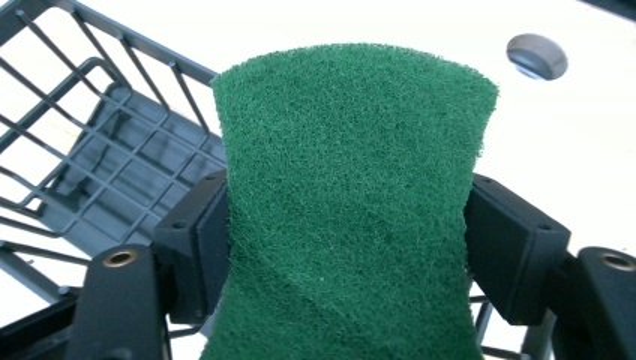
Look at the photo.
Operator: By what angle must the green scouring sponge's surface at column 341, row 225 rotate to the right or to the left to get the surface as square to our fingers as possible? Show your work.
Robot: Normal (right, down, forward): [-0.03, -0.07, -1.00]
Fingers: [-0.01, -0.30, 0.96]
Result: Turn it to the right by 2°.
